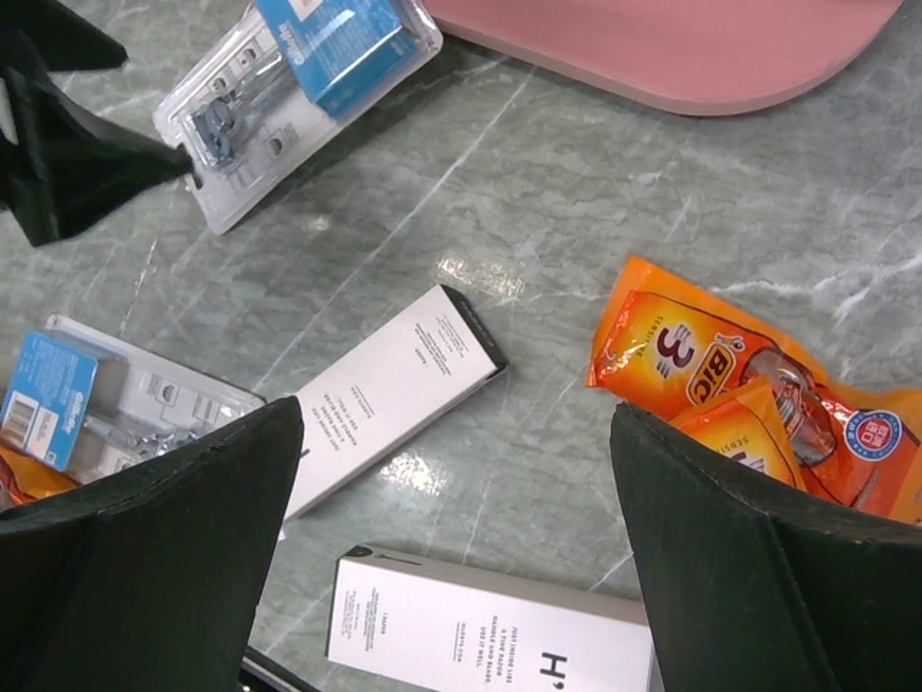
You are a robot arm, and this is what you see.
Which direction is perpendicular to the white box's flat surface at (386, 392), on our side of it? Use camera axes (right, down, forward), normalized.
[-0.27, -0.07, -0.96]

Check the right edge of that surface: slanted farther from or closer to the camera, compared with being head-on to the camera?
Closer to the camera.

